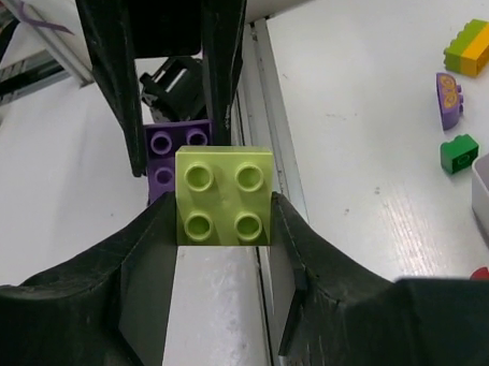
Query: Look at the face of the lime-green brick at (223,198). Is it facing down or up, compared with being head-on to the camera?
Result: down
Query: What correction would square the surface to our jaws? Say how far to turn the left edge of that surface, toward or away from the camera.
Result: turn it 1° away from the camera
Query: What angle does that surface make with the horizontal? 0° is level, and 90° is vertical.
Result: 48°
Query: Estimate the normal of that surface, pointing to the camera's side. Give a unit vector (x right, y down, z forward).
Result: (0.01, 0.18, -0.98)
